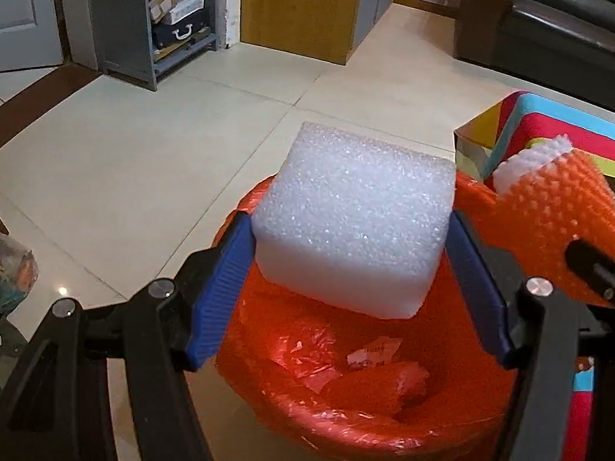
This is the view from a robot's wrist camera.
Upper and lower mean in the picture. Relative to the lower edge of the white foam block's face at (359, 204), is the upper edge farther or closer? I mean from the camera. farther
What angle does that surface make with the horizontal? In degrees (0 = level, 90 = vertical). 15°
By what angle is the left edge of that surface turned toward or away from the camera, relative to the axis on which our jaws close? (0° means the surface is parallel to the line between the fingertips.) 3° toward the camera
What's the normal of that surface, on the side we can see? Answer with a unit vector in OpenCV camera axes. (-0.04, -0.41, -0.91)
